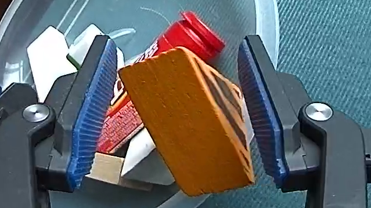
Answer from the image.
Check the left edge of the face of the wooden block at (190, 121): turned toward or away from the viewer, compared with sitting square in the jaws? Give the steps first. Normal (right, down, forward): (-0.20, 0.27, -0.94)
Line between the fingertips: (1.00, 0.00, 0.02)
Result: away from the viewer
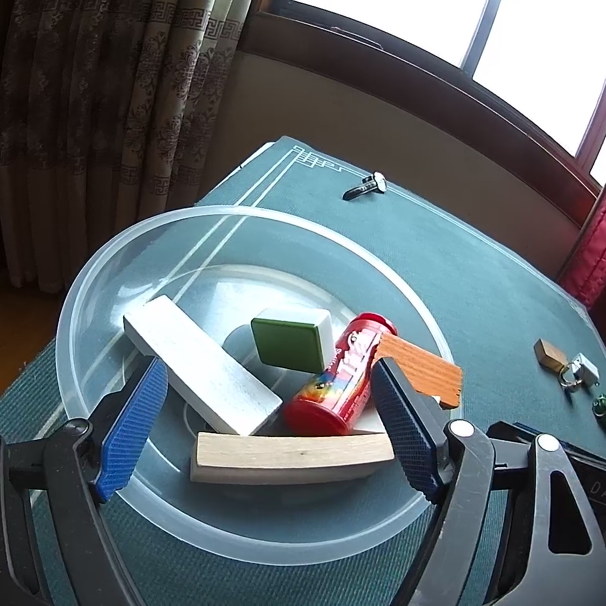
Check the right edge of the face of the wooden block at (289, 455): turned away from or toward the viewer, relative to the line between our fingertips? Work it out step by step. Normal (right, down, forward): (0.37, -0.67, -0.65)
Line between the fingertips: (0.99, 0.00, 0.13)
Result: away from the viewer
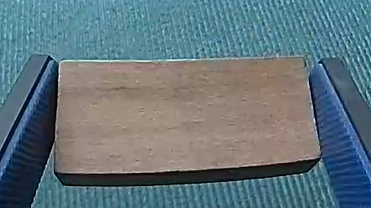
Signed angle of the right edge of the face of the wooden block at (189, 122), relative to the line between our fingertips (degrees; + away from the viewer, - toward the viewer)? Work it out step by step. Normal (right, down, forward): (0.05, -0.33, -0.94)
Line between the fingertips: (1.00, 0.00, 0.02)
Result: 2
